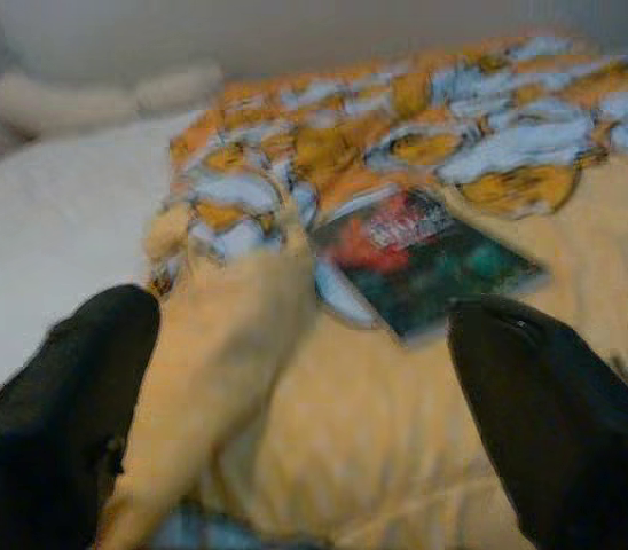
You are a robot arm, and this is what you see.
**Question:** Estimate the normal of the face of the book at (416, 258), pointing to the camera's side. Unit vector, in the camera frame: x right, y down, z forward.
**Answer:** x=-0.20, y=-0.75, z=-0.63

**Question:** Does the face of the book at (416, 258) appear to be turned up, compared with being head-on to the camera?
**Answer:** yes

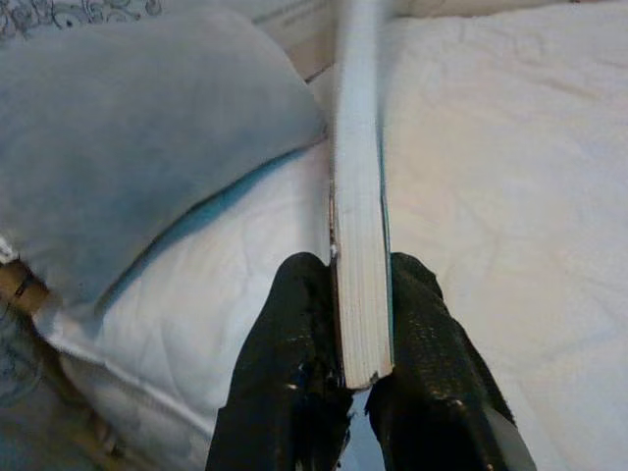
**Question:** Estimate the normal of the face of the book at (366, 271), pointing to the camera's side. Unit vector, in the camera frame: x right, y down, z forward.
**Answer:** x=-0.02, y=-0.38, z=-0.92

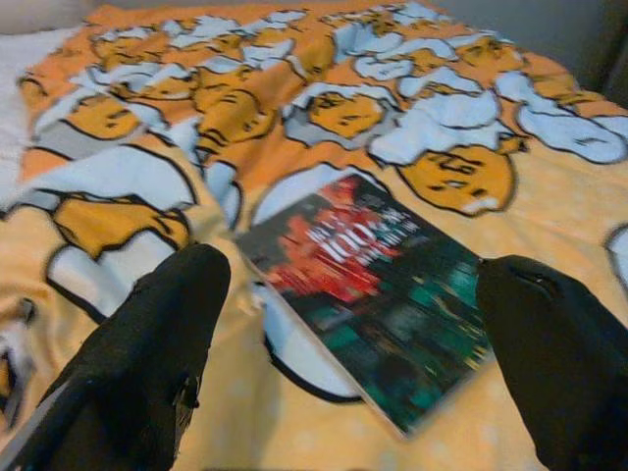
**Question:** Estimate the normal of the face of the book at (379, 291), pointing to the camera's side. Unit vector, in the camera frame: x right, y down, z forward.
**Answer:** x=-0.04, y=-0.67, z=-0.74

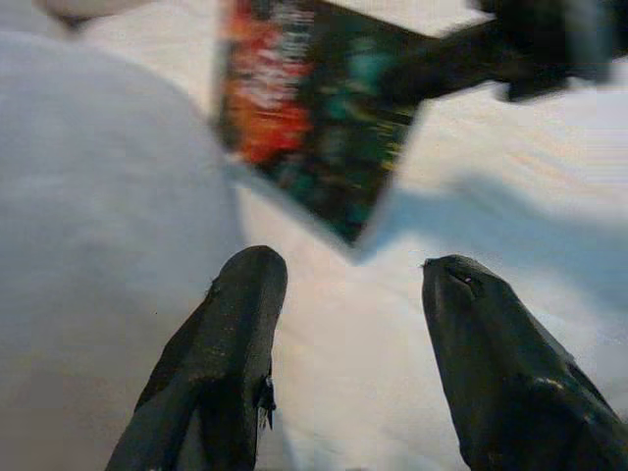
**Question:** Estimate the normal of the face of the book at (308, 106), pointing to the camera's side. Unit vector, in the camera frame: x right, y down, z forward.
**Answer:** x=-0.70, y=0.24, z=-0.67

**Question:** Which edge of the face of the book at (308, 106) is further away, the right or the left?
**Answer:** left

